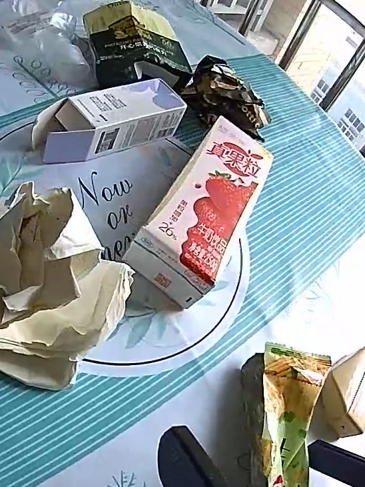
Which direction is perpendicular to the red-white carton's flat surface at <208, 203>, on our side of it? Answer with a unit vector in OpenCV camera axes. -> x=0.42, y=-0.47, z=-0.77
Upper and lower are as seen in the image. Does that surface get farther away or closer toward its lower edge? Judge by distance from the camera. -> Closer.
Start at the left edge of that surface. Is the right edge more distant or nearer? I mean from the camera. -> More distant.
